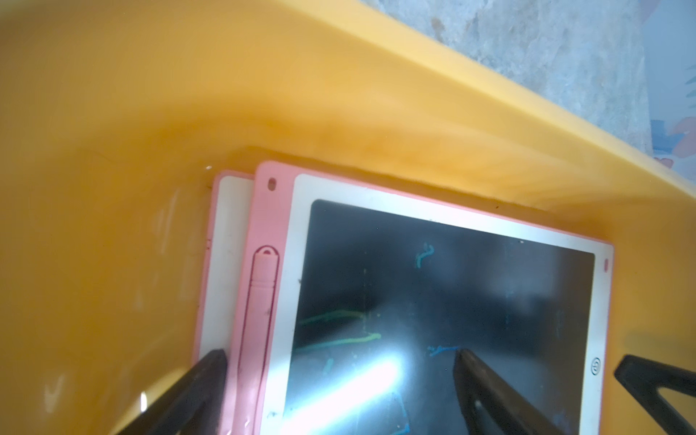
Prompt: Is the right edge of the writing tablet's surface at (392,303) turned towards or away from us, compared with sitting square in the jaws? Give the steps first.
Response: Normal (right, down, forward): [0.34, 0.02, -0.94]
Line between the fingertips: [1.00, 0.00, 0.02]
Result: Away.

